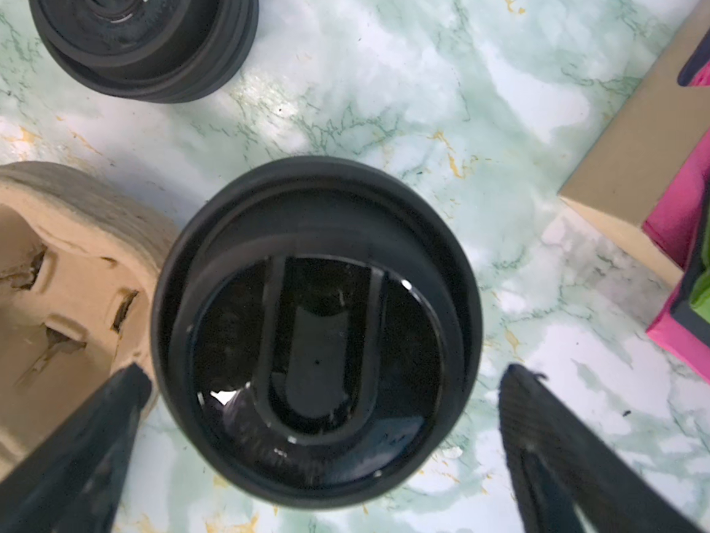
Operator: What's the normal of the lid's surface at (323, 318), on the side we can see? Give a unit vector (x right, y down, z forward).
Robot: x=0.04, y=0.39, z=-0.92
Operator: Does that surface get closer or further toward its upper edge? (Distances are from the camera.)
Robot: Closer.
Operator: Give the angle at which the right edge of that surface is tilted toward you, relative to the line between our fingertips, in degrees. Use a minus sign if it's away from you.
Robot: 3
